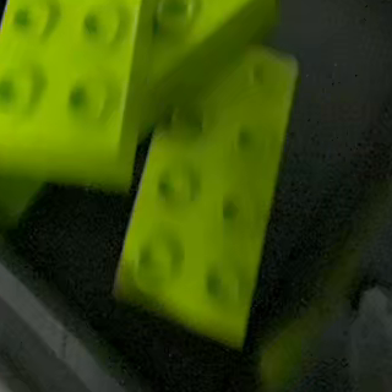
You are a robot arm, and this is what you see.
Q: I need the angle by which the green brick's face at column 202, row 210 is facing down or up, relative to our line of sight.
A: 8° up.
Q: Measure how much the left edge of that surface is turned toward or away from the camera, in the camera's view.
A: 8° toward.
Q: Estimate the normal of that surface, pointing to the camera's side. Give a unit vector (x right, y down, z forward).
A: (0.14, -0.15, -0.98)
